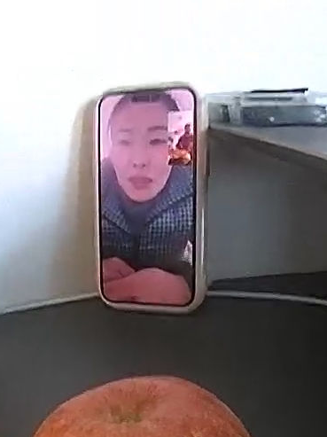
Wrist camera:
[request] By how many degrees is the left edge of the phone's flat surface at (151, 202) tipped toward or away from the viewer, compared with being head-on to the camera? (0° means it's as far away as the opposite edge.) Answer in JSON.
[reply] {"direction": "away", "degrees": 26}
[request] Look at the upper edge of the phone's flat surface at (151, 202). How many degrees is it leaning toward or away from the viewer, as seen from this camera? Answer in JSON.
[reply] {"direction": "toward", "degrees": 1}
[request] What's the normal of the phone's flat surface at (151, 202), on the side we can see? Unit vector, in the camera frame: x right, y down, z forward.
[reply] x=-0.42, y=0.04, z=-0.90
